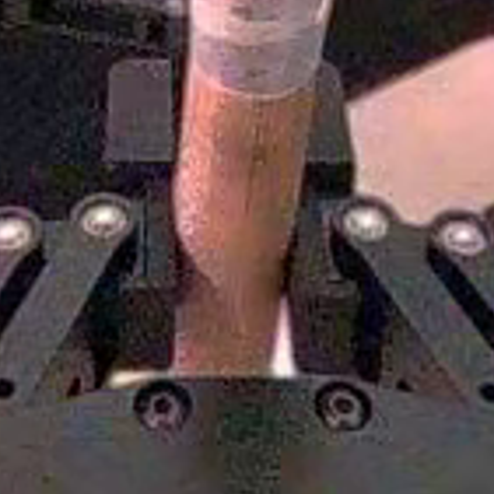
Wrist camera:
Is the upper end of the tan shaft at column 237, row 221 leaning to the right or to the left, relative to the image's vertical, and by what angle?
To the right by 5 deg.

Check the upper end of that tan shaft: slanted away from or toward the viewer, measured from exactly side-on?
Toward the viewer.

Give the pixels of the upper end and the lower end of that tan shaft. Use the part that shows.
column 249, row 74 and column 224, row 378

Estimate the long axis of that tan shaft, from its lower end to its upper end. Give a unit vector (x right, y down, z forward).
(0.07, -0.64, -0.76)

